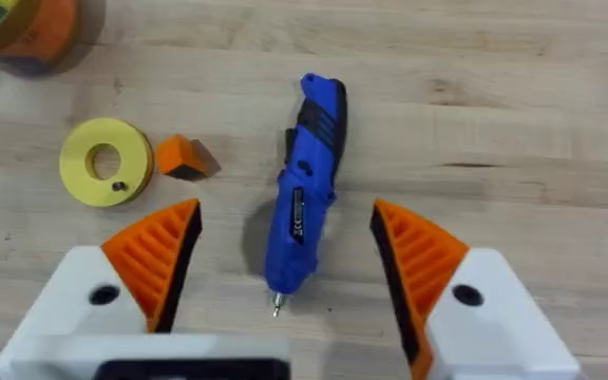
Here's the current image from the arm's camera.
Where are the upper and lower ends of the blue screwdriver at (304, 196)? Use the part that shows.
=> (332, 77) and (275, 316)
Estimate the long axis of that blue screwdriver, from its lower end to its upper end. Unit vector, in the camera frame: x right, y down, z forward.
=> [0.23, -0.97, 0.08]
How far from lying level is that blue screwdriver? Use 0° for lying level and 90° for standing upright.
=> 2°.
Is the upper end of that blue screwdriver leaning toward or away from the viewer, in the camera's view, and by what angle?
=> Away from the viewer by 4°.
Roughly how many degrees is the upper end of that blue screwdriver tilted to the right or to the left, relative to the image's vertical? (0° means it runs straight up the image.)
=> To the right by 13°.
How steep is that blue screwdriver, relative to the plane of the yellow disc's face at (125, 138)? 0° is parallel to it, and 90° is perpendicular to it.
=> 3°.
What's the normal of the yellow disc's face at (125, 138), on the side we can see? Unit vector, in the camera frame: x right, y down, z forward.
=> [0.03, -0.03, -1.00]
